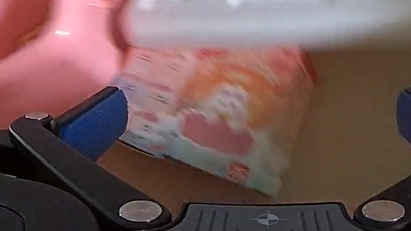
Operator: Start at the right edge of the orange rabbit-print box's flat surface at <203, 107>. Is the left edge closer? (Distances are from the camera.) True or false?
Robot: False.
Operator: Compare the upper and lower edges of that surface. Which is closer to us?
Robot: Lower.
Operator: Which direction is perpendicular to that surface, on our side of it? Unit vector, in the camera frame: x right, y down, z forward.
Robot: x=-0.40, y=-0.28, z=-0.87
